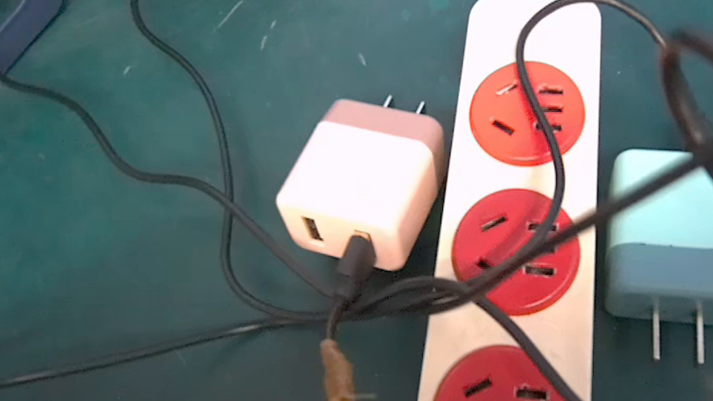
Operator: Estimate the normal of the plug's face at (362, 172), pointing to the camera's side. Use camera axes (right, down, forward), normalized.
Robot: [-0.25, -0.50, -0.83]
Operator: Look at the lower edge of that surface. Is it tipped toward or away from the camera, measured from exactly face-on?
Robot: toward
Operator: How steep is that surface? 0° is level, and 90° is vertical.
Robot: 1 deg
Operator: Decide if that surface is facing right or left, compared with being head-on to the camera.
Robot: left
